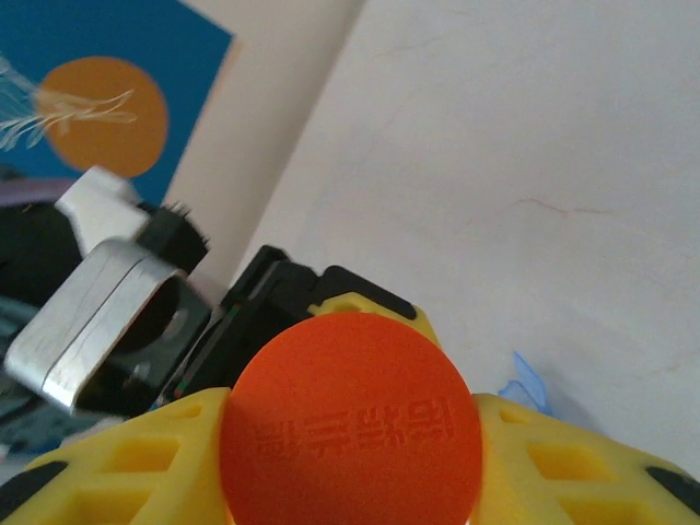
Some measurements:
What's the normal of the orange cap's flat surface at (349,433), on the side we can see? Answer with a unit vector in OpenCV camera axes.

(-0.02, -0.39, -0.92)

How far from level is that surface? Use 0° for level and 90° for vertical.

46 degrees

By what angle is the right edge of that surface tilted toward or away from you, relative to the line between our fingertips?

toward by 1 degree

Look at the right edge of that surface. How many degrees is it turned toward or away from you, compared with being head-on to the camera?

toward by 1 degree

